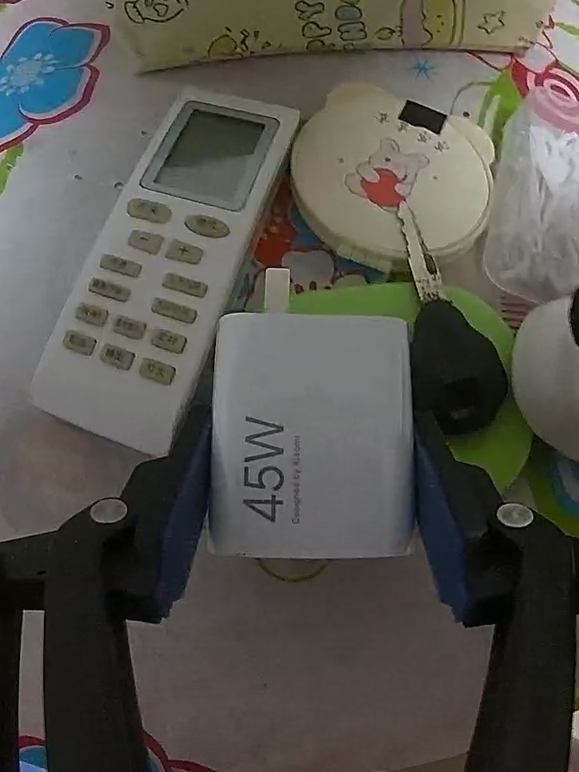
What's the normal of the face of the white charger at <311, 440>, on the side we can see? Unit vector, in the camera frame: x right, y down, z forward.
x=-0.02, y=-0.22, z=-0.98
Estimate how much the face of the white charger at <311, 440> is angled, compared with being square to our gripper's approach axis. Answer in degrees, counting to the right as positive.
0
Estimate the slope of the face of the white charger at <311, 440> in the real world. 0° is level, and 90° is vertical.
3 degrees
